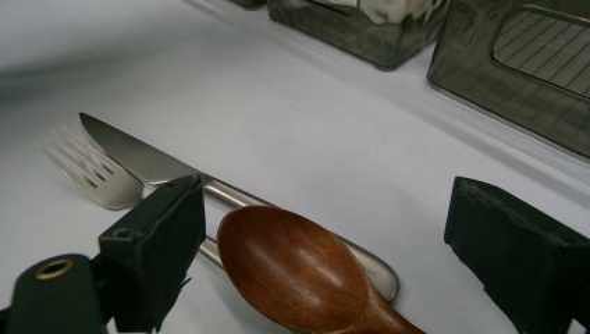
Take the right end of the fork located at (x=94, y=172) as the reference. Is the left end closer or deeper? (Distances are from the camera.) Deeper.
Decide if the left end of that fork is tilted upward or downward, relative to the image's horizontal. Up.
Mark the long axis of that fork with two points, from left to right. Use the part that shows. (x=47, y=135) and (x=135, y=205)
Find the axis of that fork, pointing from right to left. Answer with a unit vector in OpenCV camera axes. [-0.80, -0.38, 0.47]
